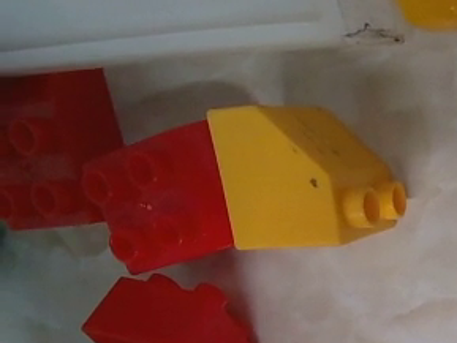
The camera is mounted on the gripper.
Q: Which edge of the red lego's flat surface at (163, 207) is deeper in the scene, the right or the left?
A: left
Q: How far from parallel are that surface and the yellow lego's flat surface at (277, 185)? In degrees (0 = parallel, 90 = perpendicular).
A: 6°
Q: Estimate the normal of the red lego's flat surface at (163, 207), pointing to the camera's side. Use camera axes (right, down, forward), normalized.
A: [-0.59, -0.01, -0.80]
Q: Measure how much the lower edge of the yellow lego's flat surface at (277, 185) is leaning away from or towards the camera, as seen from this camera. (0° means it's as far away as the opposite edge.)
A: 7° away
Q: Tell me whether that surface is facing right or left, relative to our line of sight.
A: left
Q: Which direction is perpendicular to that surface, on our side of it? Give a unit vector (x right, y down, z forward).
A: [-0.61, 0.09, -0.79]
